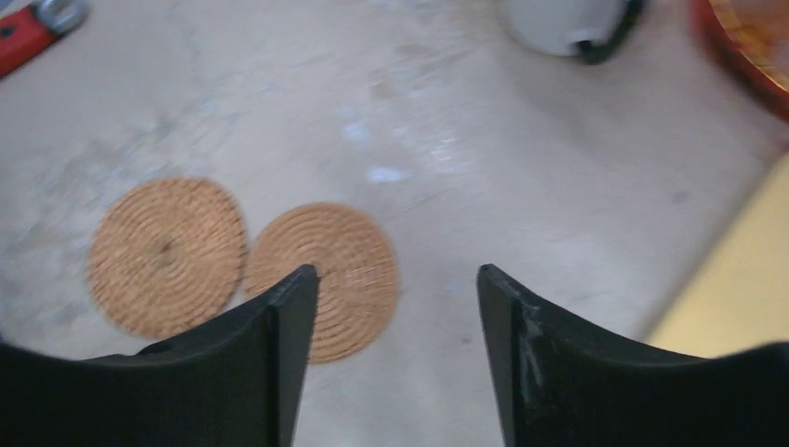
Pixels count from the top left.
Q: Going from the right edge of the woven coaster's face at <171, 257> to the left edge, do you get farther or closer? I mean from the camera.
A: farther
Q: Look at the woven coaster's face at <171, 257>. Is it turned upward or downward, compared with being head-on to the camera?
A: upward
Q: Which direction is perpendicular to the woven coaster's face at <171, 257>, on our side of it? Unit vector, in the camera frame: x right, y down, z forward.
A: (-0.08, -0.25, -0.97)
